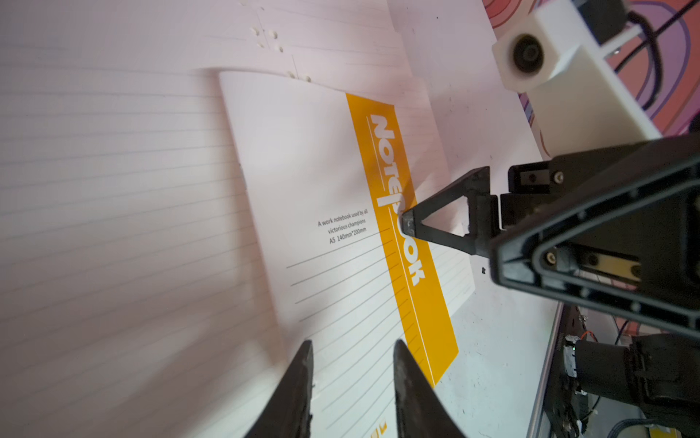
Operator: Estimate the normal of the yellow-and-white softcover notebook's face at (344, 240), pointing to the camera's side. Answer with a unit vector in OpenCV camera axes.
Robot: [0.63, -0.14, -0.77]
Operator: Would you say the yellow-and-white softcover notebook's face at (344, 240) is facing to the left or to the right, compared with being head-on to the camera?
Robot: To the right.
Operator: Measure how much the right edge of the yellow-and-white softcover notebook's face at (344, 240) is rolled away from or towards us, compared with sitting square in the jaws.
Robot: 39° away from us.
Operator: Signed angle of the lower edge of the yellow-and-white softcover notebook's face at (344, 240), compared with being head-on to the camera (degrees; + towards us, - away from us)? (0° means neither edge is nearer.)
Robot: 5
